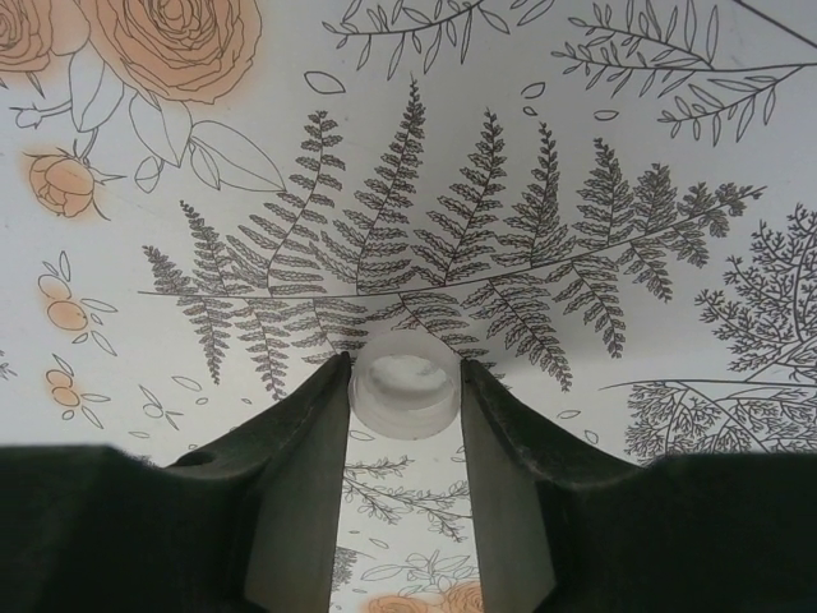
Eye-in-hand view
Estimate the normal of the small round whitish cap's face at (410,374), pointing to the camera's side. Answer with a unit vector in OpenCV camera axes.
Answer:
[-0.11, 0.49, -0.87]
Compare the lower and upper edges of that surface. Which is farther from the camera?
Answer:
lower
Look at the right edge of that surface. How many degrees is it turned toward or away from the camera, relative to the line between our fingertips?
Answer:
6 deg toward
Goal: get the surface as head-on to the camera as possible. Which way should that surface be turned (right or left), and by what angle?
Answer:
turn it 7 deg right
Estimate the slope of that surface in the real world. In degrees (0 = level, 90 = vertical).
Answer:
2 deg
